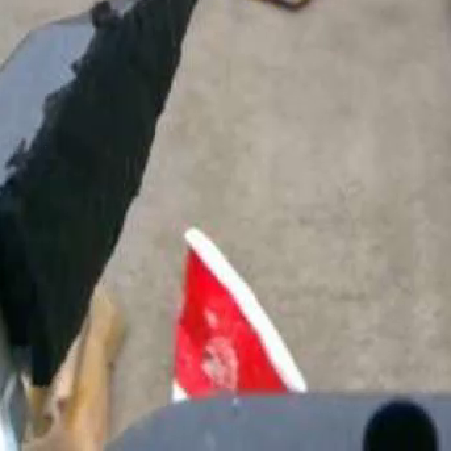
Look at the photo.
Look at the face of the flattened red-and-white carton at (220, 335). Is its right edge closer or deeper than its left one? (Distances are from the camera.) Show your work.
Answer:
Normal (right, down, forward): x=-0.78, y=0.00, z=-0.63
Result: Closer
